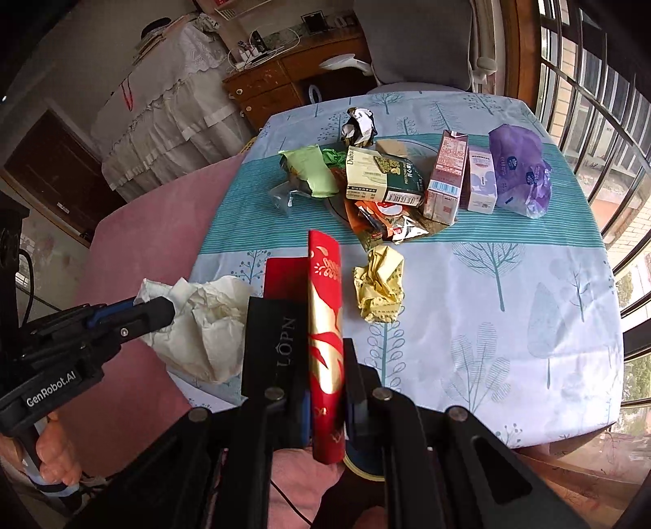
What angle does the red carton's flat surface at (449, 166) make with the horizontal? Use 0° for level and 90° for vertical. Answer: 5 degrees.
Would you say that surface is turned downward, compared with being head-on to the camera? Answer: No.
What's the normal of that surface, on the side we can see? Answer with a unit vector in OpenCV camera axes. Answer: x=-0.24, y=-0.44, z=-0.86
